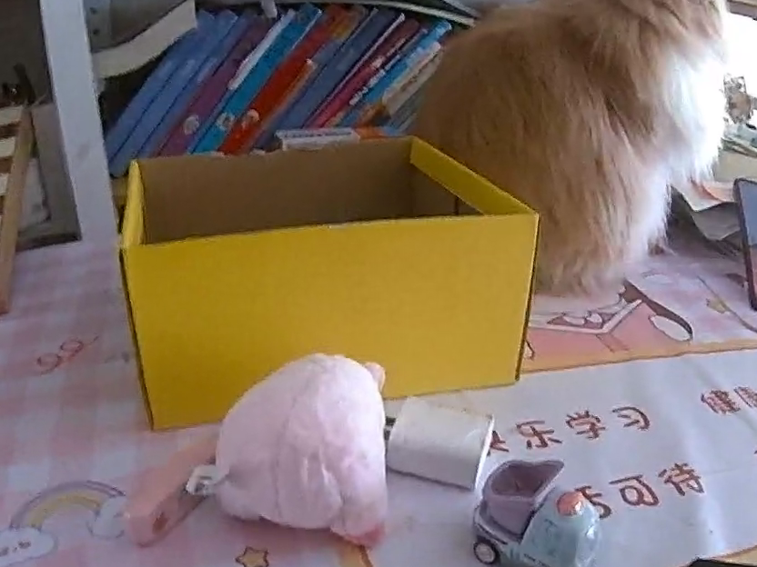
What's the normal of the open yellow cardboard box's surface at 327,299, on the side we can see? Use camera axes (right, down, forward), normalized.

[0.29, 0.42, -0.86]

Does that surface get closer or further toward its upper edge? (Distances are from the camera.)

Closer.

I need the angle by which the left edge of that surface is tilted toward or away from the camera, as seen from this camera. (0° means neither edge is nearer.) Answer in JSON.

{"direction": "toward", "degrees": 14}

